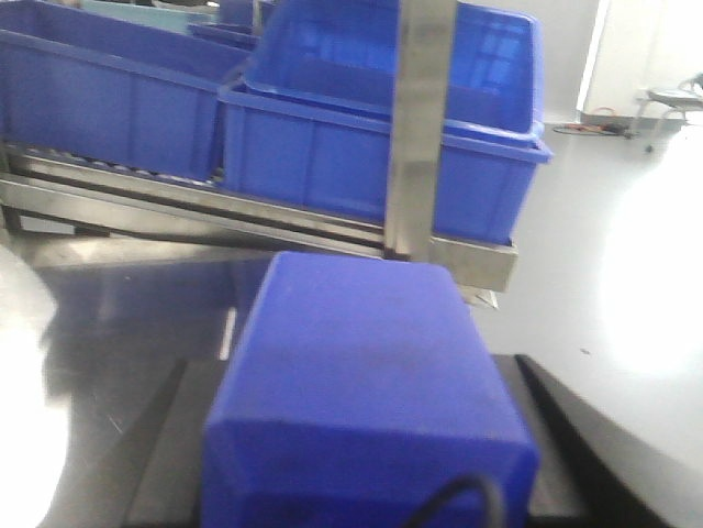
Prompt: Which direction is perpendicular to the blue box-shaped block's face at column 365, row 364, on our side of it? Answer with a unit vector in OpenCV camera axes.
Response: (0.05, -0.92, -0.40)

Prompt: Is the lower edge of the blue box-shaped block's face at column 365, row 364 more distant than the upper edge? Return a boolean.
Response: False

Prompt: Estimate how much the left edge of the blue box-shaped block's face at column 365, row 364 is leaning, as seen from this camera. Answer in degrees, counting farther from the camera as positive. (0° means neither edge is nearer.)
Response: -7

